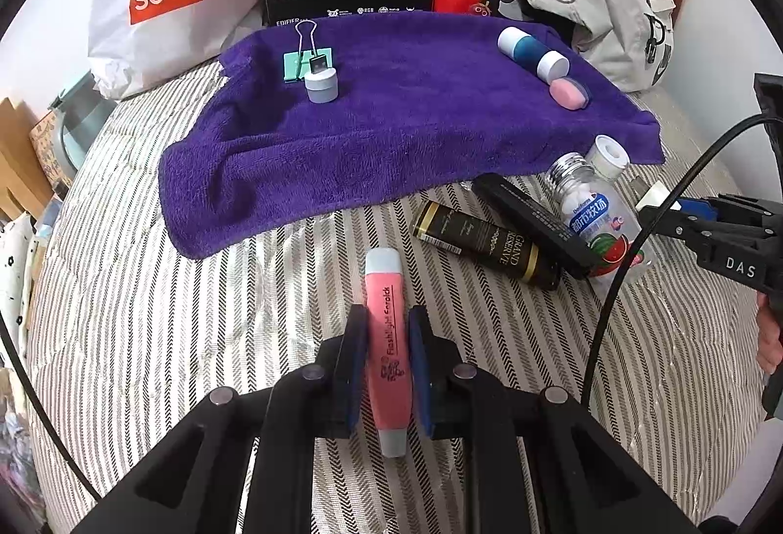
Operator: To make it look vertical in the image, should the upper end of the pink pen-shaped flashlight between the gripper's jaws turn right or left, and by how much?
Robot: Turn it 3° right
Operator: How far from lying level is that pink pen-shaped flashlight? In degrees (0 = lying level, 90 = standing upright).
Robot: 3°
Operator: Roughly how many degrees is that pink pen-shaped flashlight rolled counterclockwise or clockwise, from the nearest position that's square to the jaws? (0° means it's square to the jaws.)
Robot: 4° counterclockwise
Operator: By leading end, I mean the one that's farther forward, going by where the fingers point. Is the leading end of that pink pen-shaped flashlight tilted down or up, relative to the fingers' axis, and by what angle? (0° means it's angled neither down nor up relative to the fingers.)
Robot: 47° up
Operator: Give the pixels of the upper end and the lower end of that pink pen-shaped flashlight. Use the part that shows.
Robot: 383,247 and 394,457
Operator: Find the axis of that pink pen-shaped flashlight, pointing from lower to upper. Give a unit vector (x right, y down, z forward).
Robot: [-0.06, -0.93, 0.37]
